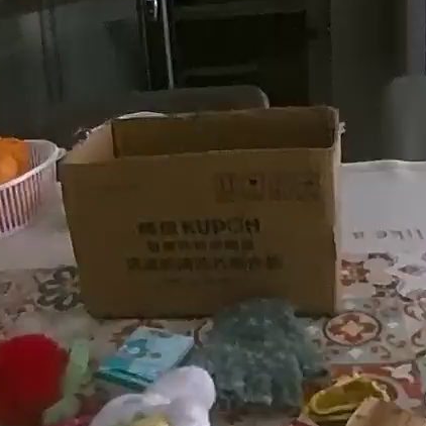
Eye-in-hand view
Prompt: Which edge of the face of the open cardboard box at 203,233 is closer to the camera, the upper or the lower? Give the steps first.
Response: Normal (right, down, forward): (-0.18, 0.41, -0.90)
Result: the upper edge

